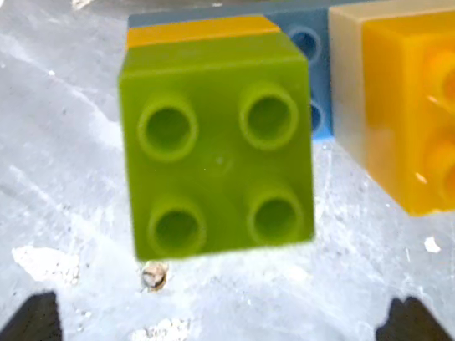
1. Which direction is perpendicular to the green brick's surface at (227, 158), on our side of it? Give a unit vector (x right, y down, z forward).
(0.17, 0.41, -0.90)
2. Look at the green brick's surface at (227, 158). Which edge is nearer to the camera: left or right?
The left edge
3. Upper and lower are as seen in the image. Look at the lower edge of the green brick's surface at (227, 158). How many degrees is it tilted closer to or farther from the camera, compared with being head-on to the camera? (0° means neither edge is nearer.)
Farther from the camera by 23°
